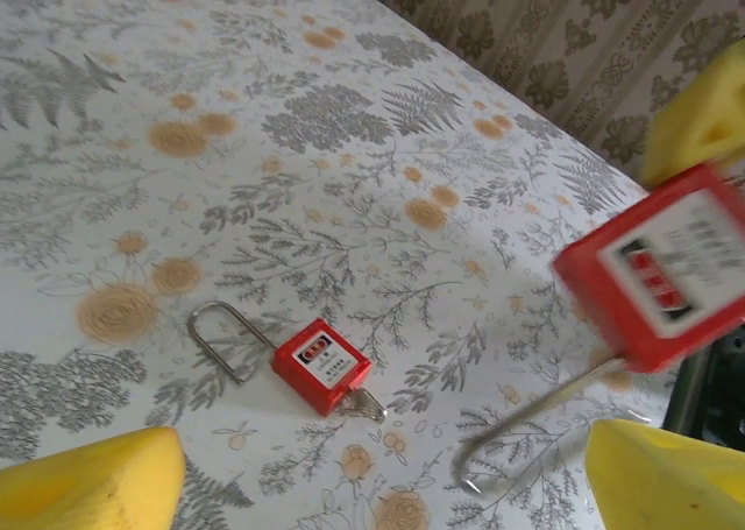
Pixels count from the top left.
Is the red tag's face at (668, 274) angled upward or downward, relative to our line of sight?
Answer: Up
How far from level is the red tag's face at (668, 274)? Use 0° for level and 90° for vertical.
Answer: 42 degrees
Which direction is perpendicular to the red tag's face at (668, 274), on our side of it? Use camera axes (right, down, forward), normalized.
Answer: x=-0.18, y=-0.19, z=-0.96
